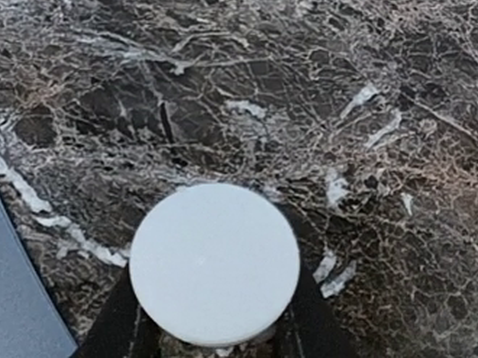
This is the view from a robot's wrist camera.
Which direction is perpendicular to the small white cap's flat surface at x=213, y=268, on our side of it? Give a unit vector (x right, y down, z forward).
(0.06, -0.22, -0.97)
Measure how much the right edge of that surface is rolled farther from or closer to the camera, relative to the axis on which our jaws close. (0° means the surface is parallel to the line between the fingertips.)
farther by 1°
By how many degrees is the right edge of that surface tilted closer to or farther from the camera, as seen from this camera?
farther by 1°
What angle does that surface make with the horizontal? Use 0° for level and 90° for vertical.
8°
